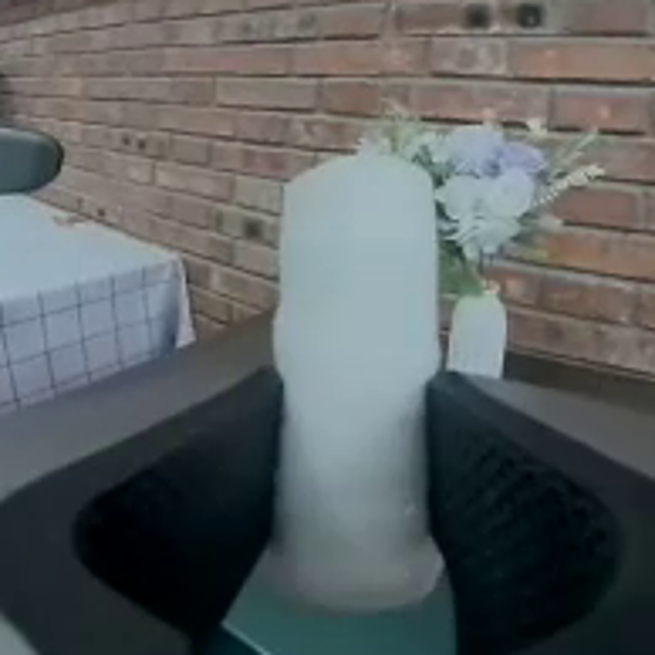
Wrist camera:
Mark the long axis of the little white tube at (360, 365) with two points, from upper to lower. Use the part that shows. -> (370, 146) and (347, 610)
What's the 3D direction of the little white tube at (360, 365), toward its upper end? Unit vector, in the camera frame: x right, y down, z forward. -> (0.06, -1.00, -0.04)
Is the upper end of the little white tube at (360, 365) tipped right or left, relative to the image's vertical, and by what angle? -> Right by 3°.
